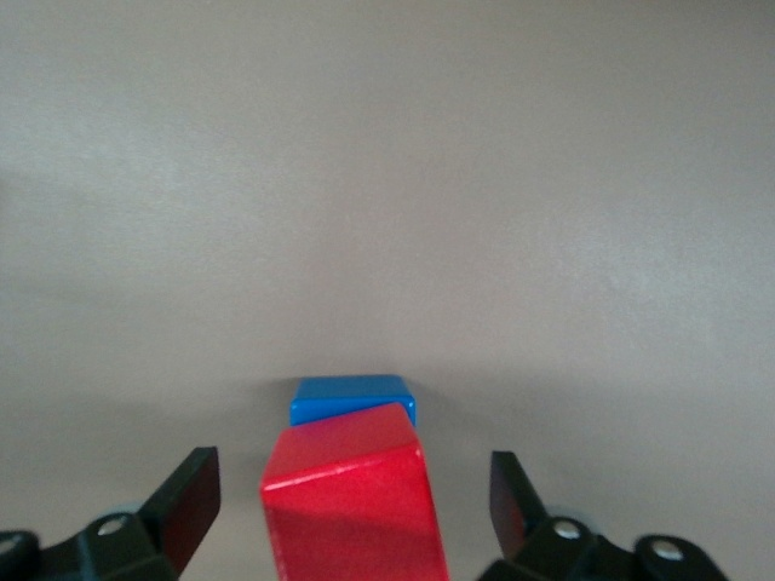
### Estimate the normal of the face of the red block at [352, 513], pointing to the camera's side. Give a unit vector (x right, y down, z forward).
x=0.10, y=0.03, z=-1.00

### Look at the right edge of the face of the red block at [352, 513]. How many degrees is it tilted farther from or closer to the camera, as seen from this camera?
Farther by 2°.

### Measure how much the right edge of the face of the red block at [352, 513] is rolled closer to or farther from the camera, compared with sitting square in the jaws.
Farther by 5°.

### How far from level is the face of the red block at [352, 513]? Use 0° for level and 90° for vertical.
0°.

